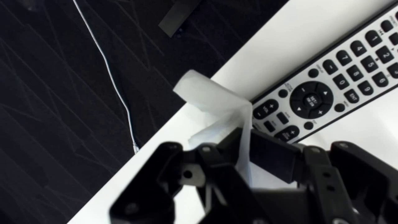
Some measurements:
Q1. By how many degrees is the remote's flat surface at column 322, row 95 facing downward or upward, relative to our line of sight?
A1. down by 16 degrees

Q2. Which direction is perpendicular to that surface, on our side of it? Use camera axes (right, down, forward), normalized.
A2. (-0.23, 0.33, -0.91)

